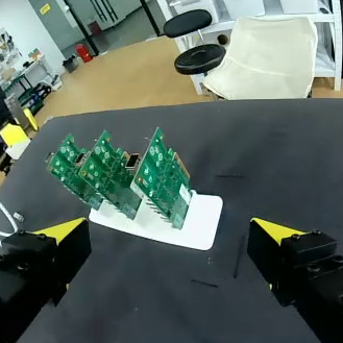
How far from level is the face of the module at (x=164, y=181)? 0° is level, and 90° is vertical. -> 89 deg.
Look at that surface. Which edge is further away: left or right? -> Right.
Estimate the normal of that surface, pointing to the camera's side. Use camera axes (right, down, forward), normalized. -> (0.88, 0.05, -0.48)
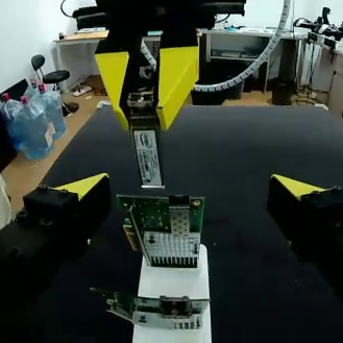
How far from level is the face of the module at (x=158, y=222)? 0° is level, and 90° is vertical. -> 86 deg.
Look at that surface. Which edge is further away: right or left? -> Left.
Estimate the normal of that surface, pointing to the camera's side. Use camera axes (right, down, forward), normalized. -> (-0.08, 0.63, -0.77)
